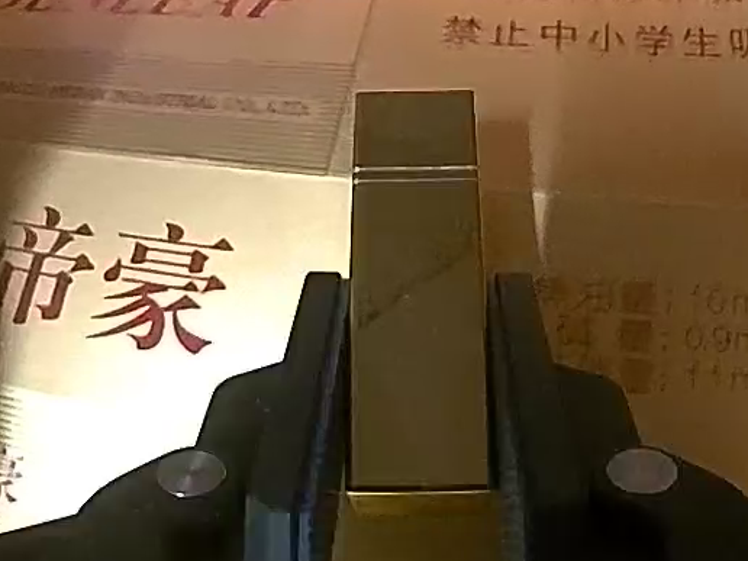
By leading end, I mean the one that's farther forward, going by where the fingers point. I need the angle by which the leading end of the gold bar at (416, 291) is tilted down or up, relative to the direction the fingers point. 38° up
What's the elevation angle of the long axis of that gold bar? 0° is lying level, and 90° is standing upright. 0°
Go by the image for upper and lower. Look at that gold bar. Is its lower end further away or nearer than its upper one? nearer
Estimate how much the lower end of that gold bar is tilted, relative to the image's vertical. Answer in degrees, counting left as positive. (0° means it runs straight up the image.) 0
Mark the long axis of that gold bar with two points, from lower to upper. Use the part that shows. (415, 490) and (418, 91)
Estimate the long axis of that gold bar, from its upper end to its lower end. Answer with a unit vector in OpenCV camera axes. x=-0.03, y=0.92, z=-0.40
